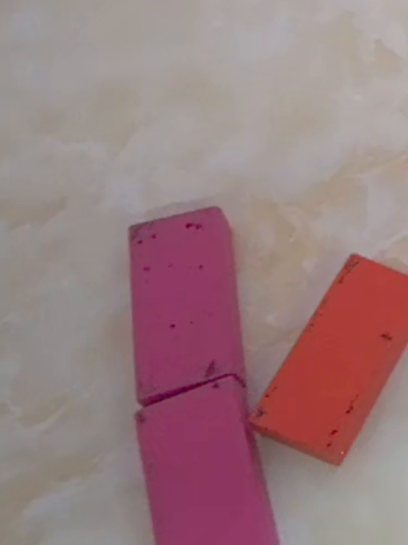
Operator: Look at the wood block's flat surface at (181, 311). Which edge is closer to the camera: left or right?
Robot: Right
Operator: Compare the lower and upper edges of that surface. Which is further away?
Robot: Upper
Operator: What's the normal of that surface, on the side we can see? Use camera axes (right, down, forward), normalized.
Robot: x=-0.29, y=-0.42, z=-0.86
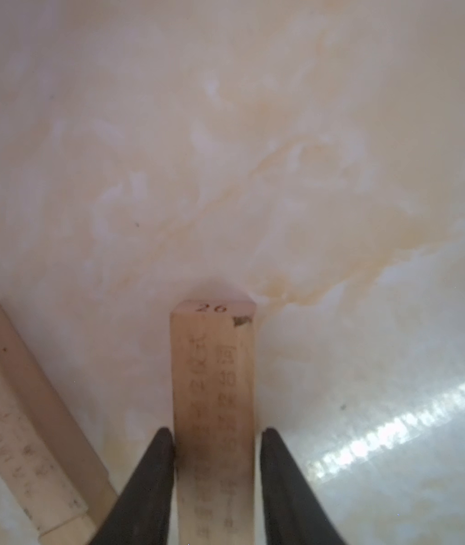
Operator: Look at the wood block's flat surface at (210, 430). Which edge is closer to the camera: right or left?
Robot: Right
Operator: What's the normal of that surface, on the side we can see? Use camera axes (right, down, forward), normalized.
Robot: x=-0.21, y=0.14, z=-0.97
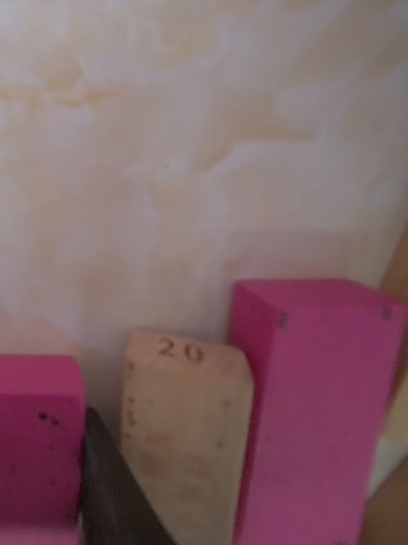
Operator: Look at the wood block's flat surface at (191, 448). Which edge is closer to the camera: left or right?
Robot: Left
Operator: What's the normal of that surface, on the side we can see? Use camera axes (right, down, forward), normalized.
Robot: x=0.44, y=0.31, z=-0.84
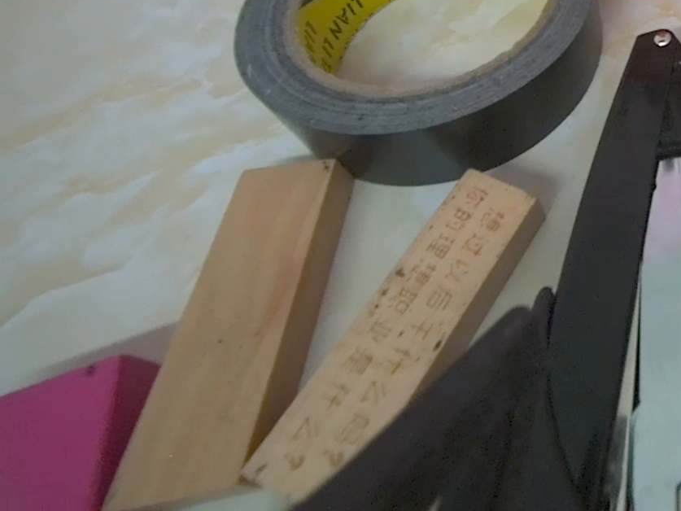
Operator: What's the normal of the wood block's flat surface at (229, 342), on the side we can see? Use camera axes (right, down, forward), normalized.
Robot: x=-0.44, y=-0.34, z=-0.83
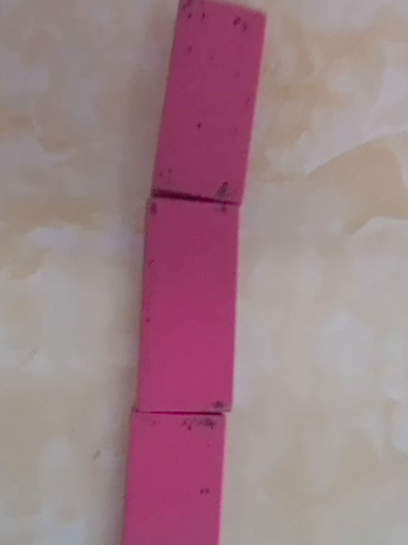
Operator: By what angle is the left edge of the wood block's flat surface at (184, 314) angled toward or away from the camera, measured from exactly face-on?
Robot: Toward by 6 deg
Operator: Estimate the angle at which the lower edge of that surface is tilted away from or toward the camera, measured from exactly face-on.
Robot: Toward by 2 deg
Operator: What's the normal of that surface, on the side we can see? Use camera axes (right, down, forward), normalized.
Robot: x=0.13, y=-0.09, z=-0.99
